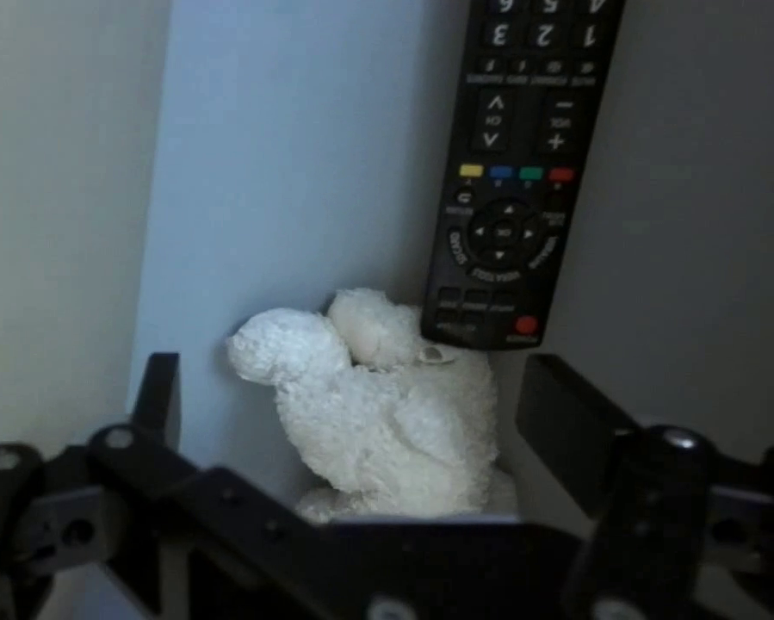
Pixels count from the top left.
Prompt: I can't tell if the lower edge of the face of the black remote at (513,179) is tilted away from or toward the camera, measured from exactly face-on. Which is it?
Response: away from the camera

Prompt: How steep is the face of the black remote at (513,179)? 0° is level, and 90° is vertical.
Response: 1°

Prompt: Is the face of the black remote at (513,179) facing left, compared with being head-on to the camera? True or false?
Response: false

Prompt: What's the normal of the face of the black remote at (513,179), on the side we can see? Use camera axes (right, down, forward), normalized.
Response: (0.07, 0.36, -0.93)

